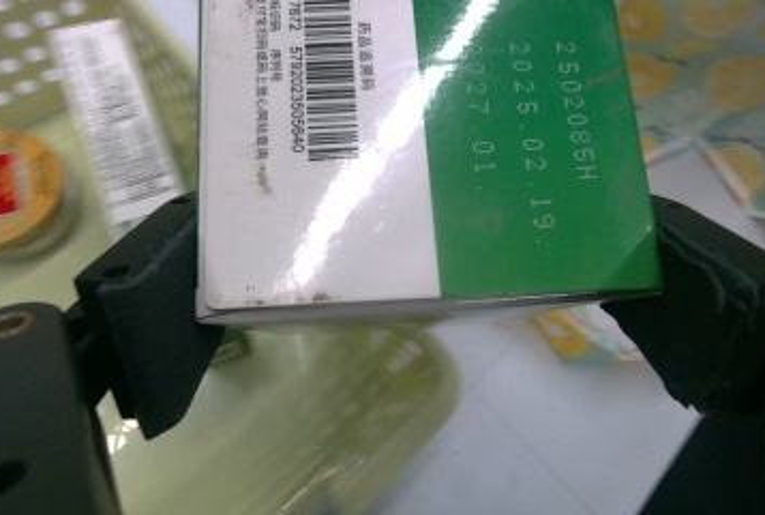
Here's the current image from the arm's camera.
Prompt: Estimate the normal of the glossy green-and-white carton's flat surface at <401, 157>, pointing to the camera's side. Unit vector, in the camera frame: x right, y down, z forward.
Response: [0.04, -0.21, -0.98]

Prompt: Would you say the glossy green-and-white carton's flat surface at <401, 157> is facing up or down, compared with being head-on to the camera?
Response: Up.

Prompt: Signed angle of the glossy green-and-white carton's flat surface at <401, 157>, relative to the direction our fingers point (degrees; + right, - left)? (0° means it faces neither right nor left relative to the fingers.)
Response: 3

